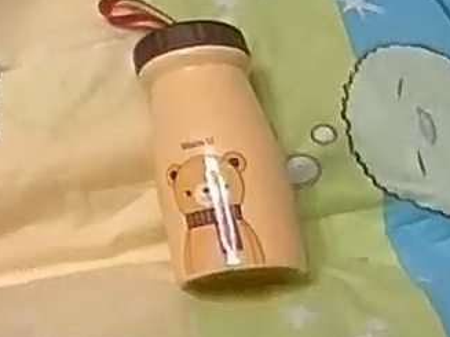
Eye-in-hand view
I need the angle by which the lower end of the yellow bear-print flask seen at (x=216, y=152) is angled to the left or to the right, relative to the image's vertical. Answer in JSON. {"direction": "right", "degrees": 12}
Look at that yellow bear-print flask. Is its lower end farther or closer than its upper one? Closer
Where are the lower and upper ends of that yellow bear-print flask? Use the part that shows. (x=242, y=290) and (x=183, y=16)
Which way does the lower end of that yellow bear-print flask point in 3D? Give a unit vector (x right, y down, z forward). x=0.15, y=0.93, z=-0.34
